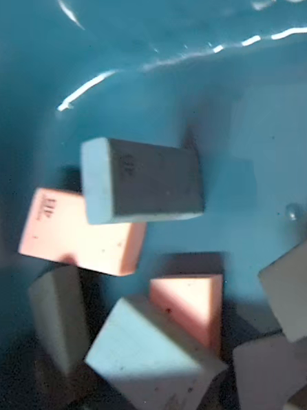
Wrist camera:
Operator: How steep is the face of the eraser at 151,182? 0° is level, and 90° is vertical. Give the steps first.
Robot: Normal (right, down, forward): (0.73, -0.13, -0.68)
Up: (-0.64, -0.02, -0.77)
Result: 86 deg
